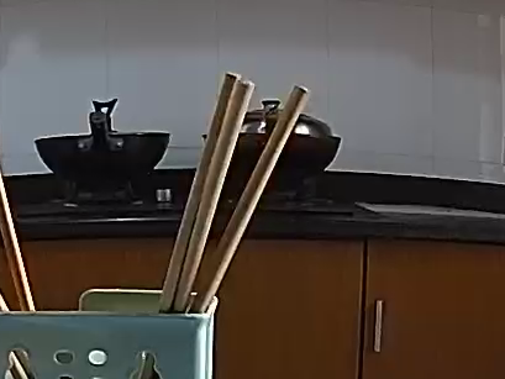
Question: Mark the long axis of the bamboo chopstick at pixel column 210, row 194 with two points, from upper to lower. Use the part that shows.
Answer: column 243, row 78 and column 178, row 312

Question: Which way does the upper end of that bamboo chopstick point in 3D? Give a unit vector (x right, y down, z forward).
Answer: (0.27, -0.90, -0.33)

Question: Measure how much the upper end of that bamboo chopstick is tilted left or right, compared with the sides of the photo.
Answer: 15 degrees right

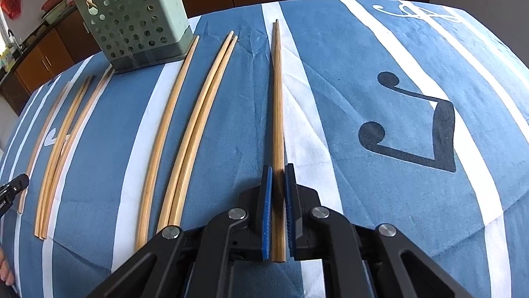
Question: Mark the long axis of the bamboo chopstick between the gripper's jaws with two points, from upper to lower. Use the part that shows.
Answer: column 277, row 19 and column 278, row 262

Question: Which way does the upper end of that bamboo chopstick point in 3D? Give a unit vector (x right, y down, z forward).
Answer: (0.03, -0.85, 0.53)

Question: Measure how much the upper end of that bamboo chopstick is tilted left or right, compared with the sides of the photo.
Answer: 0 degrees

